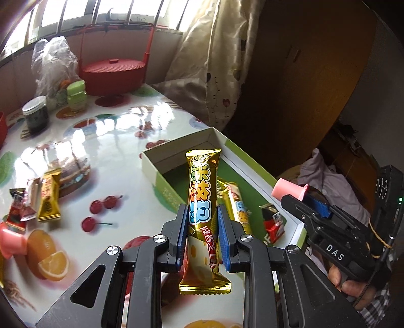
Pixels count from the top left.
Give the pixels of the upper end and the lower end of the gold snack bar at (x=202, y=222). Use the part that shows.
(x=203, y=149) and (x=201, y=294)
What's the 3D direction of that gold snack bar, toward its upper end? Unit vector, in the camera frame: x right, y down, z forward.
(0.01, -0.82, 0.58)
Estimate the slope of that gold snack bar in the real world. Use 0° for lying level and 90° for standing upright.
9 deg
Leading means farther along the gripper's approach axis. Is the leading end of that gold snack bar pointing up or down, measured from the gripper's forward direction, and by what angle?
41 deg up
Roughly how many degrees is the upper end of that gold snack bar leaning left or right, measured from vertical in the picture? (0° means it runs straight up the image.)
1 deg right
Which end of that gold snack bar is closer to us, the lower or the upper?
Lower
